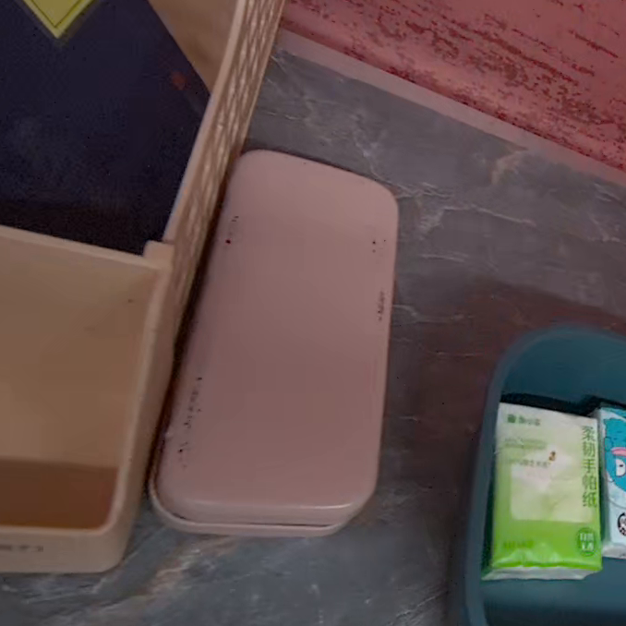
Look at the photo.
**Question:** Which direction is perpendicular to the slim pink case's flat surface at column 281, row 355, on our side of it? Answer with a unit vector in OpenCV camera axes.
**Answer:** (0.16, -0.50, -0.85)

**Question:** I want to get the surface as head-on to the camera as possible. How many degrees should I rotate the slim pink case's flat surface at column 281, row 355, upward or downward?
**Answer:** Turn it 28° downward

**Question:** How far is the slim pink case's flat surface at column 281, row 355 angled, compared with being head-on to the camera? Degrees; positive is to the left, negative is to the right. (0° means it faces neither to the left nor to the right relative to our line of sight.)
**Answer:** -8

